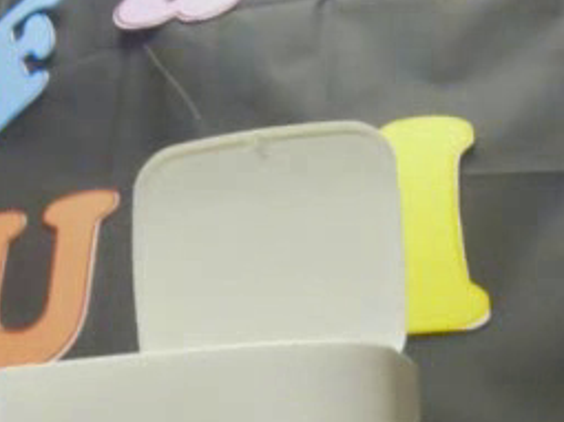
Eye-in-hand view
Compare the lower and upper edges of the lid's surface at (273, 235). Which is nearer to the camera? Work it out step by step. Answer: Normal (right, down, forward): (-0.29, -0.28, -0.91)
Result: Lower.
